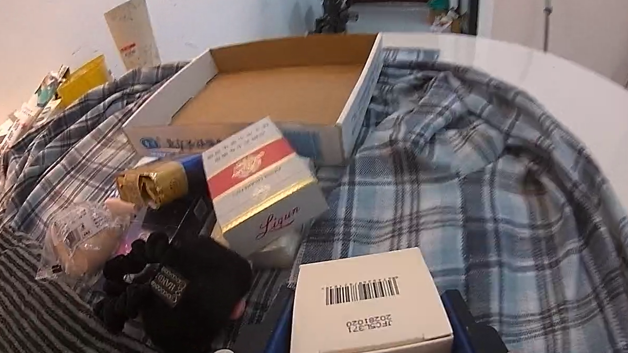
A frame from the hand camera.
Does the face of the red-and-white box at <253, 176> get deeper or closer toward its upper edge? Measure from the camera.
Deeper
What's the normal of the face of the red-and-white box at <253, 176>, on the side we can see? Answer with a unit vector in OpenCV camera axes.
[-0.30, -0.70, -0.65]
